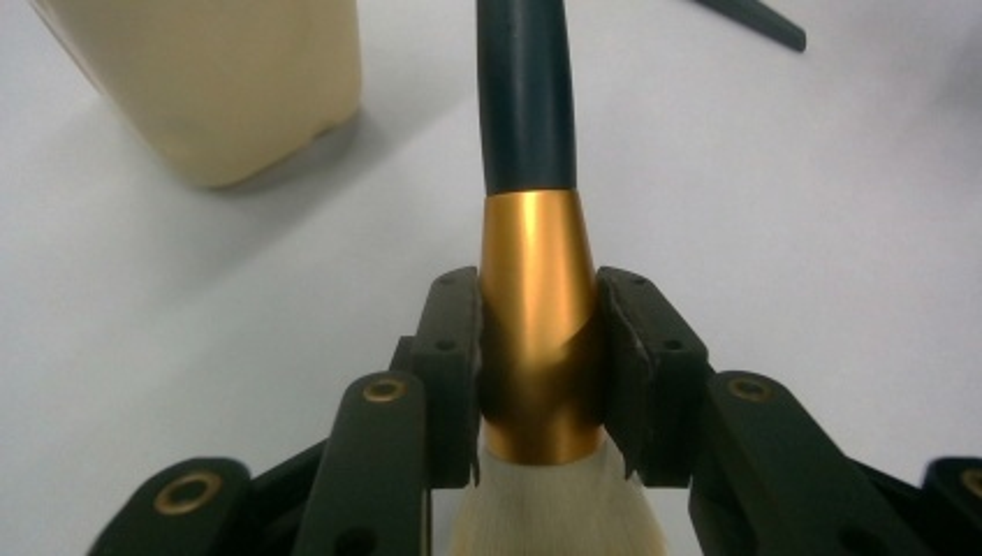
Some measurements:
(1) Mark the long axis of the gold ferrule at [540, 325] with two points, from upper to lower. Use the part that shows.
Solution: [534, 192] and [546, 464]
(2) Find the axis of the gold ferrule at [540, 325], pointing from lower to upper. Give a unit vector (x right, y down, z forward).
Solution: (-0.04, -1.00, 0.06)
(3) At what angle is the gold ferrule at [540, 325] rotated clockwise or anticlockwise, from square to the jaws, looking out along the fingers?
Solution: Anticlockwise by 2 degrees
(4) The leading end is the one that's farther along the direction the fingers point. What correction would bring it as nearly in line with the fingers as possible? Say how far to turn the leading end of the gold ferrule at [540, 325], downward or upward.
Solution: Turn it downward by 69 degrees
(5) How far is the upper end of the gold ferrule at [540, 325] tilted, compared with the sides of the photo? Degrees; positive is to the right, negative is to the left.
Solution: -2
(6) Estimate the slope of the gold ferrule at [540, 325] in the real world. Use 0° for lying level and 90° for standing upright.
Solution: 21 degrees
